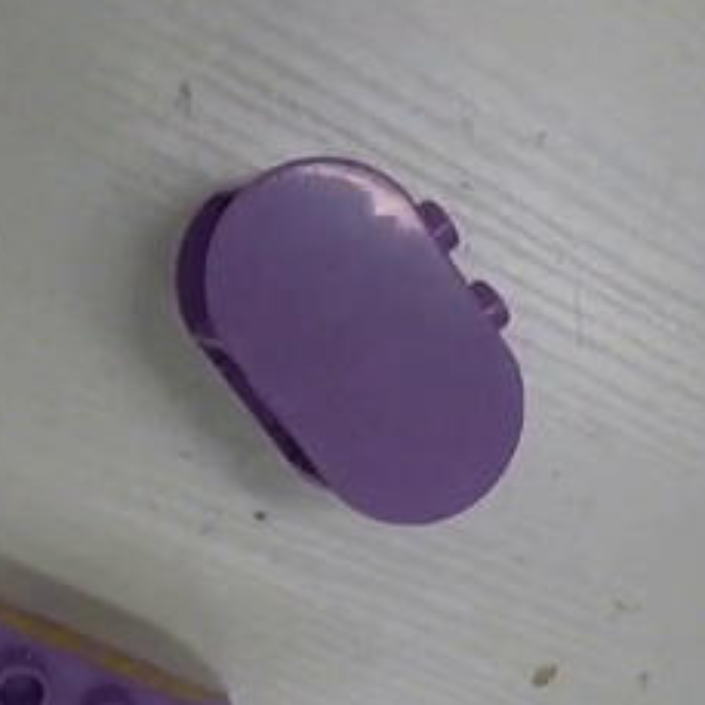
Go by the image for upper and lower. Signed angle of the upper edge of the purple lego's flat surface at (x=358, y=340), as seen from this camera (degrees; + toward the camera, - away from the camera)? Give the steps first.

Normal (right, down, forward): x=0.27, y=0.06, z=-0.96
Result: 3

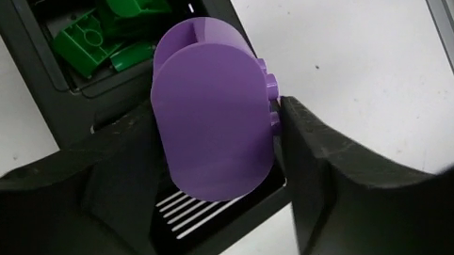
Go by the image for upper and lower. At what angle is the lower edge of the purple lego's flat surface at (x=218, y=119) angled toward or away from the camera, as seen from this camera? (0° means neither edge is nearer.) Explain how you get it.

Normal (right, down, forward): x=0.04, y=0.44, z=-0.90
Result: 25° away from the camera

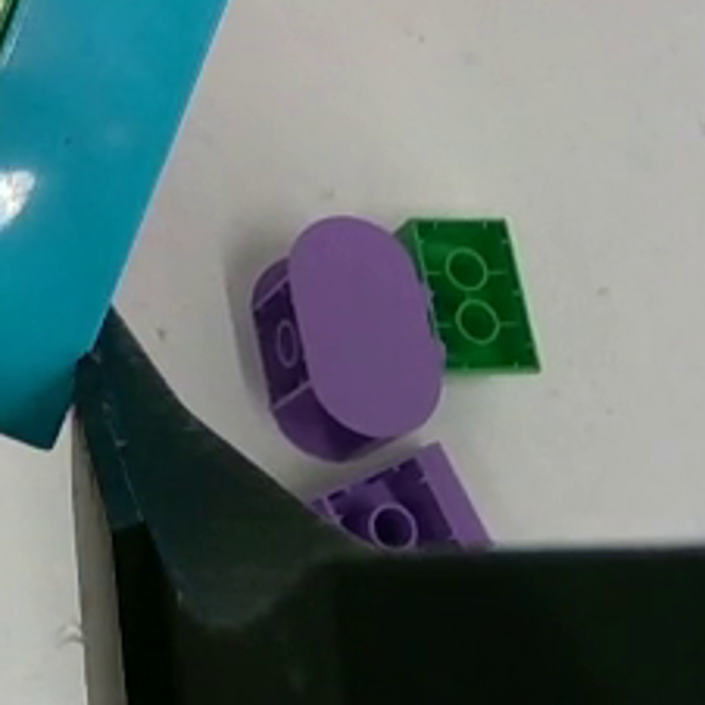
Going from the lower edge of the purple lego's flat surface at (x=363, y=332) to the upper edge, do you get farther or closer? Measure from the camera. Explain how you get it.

Normal (right, down, forward): x=0.40, y=-0.31, z=-0.86
Result: Farther

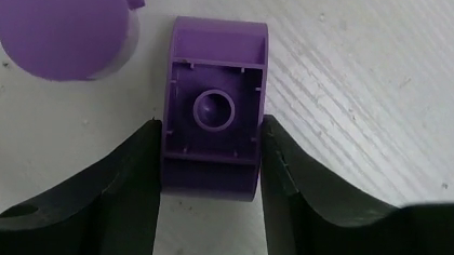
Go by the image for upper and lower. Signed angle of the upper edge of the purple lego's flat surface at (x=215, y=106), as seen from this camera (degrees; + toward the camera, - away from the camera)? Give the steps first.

Normal (right, down, forward): x=0.01, y=0.09, z=-1.00
Result: 2

